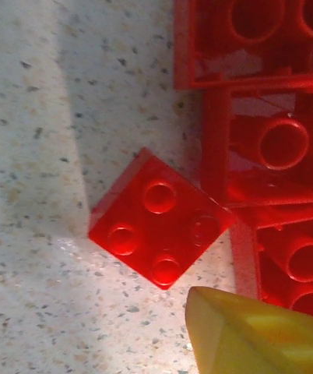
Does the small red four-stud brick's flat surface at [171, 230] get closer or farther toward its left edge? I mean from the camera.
closer
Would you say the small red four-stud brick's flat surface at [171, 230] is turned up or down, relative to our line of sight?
down
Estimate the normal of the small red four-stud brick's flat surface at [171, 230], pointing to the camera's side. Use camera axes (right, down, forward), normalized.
x=0.13, y=0.19, z=-0.97
